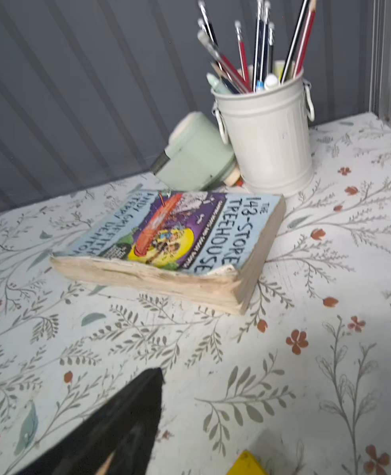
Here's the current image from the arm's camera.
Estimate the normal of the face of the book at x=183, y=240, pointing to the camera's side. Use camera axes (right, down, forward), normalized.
(-0.34, -0.77, -0.54)
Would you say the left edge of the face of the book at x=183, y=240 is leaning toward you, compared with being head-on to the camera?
No
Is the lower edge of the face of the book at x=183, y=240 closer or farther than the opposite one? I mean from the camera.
Closer
